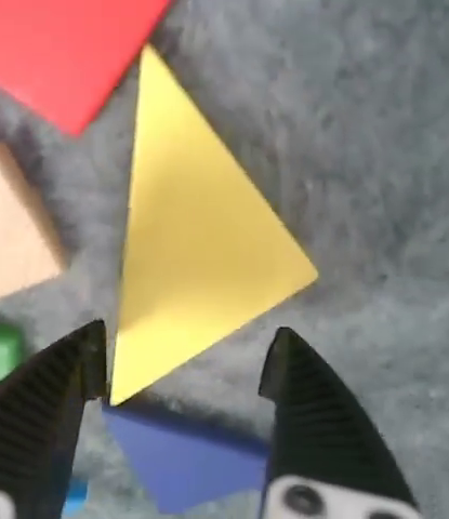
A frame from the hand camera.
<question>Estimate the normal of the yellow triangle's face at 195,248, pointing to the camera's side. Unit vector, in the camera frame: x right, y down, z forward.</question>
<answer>[0.13, 0.40, -0.91]</answer>
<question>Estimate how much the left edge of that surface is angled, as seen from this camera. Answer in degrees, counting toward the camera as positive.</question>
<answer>5</answer>
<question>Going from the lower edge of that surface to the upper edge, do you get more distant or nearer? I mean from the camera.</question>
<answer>Nearer.</answer>
